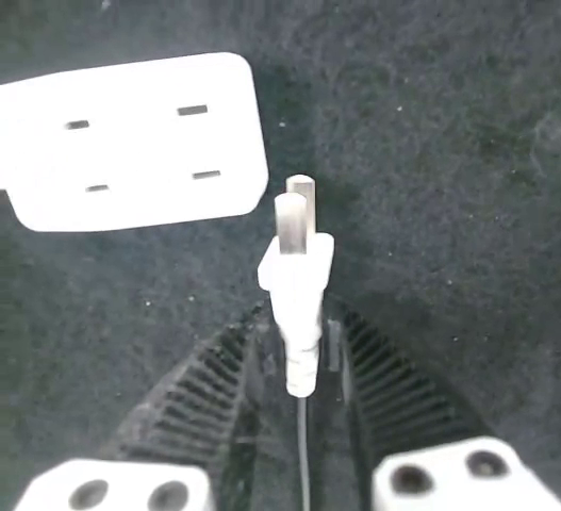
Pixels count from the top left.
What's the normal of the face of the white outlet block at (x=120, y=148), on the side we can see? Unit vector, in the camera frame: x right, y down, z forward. [-0.13, 0.38, -0.92]
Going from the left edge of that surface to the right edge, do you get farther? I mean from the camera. No.
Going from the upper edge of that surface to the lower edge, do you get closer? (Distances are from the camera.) No.
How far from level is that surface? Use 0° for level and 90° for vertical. 3 deg.
